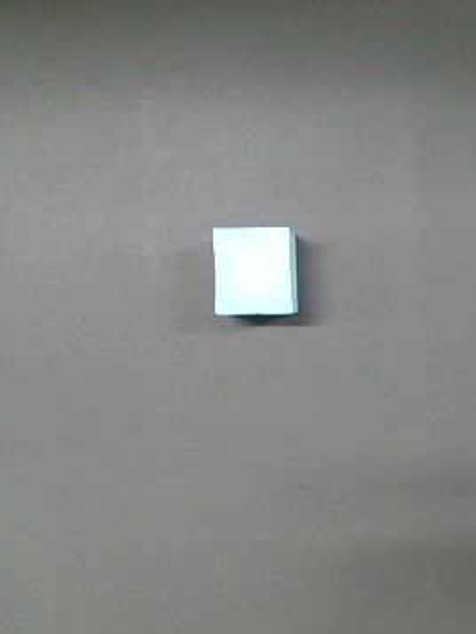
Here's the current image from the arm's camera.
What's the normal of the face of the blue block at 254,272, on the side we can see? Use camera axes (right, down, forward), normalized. x=-0.17, y=0.10, z=-0.98
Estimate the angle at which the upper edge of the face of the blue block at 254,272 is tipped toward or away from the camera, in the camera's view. 2 degrees toward.
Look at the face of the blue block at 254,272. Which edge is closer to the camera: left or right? Right.
